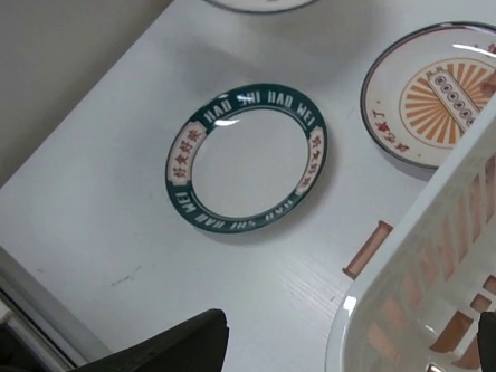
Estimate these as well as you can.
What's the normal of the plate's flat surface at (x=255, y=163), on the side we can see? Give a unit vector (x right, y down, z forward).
[-0.41, -0.47, -0.78]
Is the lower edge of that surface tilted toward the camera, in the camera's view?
yep
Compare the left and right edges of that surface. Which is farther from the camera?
left
